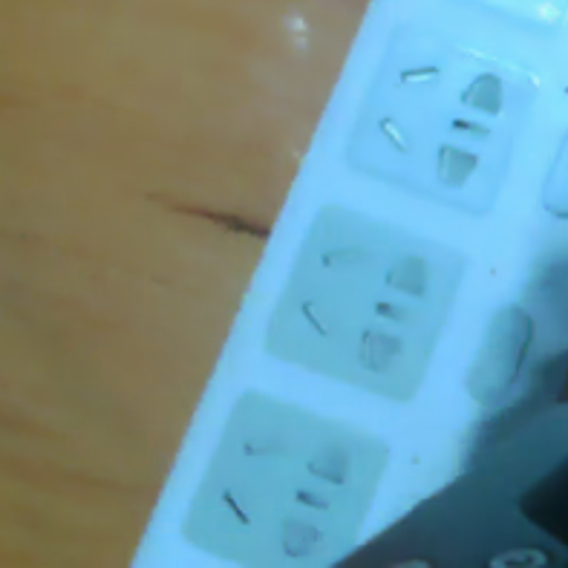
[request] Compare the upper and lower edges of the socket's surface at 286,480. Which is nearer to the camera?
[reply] the upper edge
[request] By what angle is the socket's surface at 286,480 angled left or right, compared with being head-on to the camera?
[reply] left by 16 deg
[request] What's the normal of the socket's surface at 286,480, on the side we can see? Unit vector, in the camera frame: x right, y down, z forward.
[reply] [-0.29, 0.09, -0.95]
